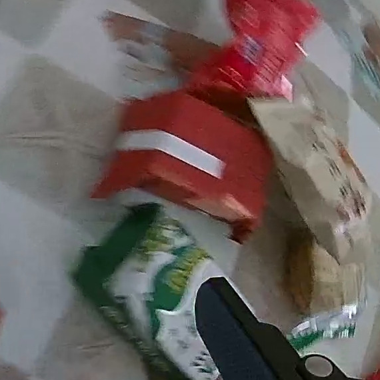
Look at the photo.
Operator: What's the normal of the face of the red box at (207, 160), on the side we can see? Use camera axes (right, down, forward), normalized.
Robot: [0.57, -0.16, -0.80]
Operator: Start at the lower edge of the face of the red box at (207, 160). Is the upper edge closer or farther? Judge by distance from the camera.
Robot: Farther
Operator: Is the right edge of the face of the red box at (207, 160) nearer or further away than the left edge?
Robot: Further away
